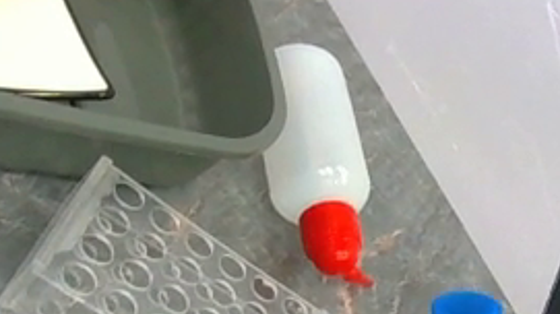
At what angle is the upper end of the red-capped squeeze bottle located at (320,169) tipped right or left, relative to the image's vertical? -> 5 degrees left
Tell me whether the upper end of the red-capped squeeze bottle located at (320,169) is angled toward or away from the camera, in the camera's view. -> away from the camera
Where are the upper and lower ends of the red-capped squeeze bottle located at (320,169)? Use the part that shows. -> (309,44) and (330,288)
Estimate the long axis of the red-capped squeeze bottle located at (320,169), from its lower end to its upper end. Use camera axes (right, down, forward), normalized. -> (-0.04, -0.87, 0.50)
